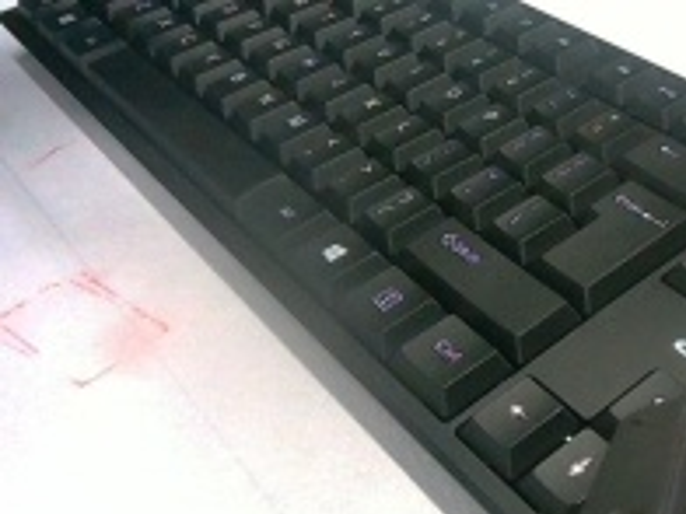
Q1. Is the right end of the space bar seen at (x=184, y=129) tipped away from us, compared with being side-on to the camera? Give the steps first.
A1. Ends: right (x=256, y=192); left (x=100, y=56)
Axis, left to right (right, down, forward): x=0.42, y=0.40, z=-0.81
Result: no

